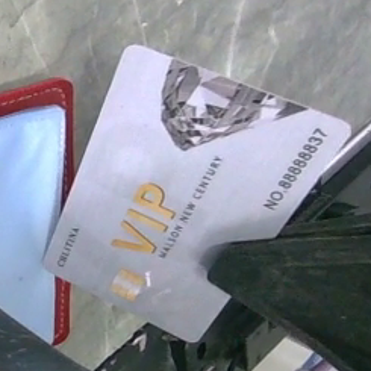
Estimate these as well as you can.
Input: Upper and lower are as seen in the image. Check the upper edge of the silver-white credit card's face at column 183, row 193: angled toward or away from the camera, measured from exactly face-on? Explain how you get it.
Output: Normal (right, down, forward): (-0.24, 0.49, -0.84)
Result: toward
